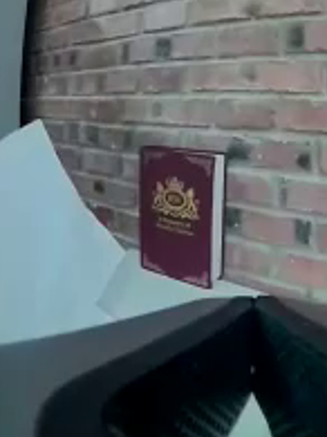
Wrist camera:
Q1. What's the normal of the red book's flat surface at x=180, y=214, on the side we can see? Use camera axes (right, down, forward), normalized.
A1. (-0.65, 0.22, -0.73)

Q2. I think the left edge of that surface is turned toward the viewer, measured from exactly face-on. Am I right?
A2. no

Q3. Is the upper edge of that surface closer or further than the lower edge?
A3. closer

